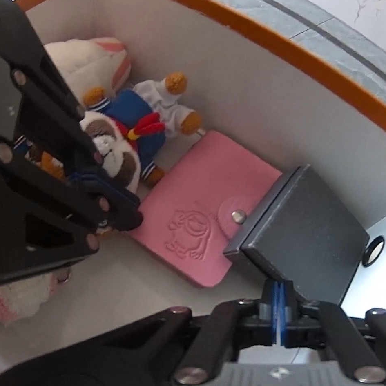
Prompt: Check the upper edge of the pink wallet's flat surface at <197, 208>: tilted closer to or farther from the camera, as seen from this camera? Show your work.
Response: Normal (right, down, forward): (0.03, -0.48, -0.88)
Result: farther from the camera

